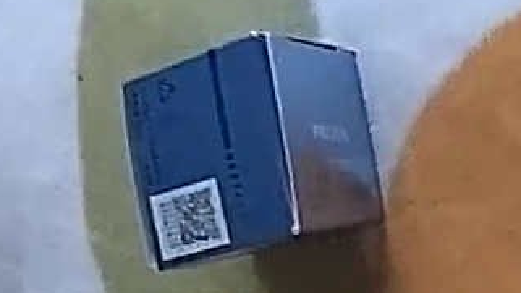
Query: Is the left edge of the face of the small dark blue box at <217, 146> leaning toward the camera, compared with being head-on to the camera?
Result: nope
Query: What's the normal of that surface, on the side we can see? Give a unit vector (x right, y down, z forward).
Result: (-0.52, -0.01, -0.85)
